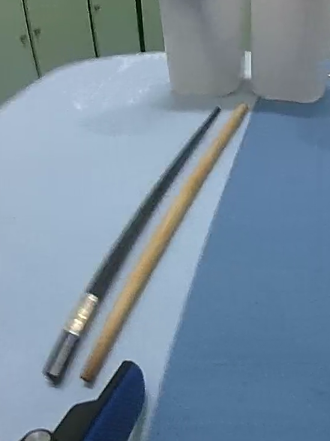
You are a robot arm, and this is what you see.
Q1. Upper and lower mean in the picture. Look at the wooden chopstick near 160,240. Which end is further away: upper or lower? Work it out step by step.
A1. Ends: lower 86,382; upper 246,104
Axis, upper to lower (right, down, forward): [-0.39, 0.64, -0.67]
Result: The upper end.

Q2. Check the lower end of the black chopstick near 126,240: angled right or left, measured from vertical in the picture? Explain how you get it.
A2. Ends: lower 49,381; upper 219,108
Result: Left.

